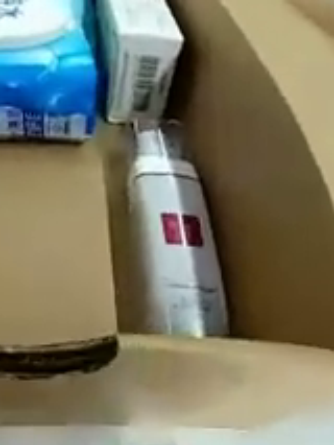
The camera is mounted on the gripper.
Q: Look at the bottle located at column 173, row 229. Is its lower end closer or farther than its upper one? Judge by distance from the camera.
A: closer
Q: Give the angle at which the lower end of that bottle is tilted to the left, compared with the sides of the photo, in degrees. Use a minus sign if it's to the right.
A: -12
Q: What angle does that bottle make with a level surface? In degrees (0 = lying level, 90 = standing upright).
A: 3 degrees
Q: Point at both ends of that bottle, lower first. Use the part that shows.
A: column 192, row 337 and column 145, row 124
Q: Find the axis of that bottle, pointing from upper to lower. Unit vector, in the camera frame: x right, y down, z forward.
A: x=0.13, y=0.80, z=-0.59
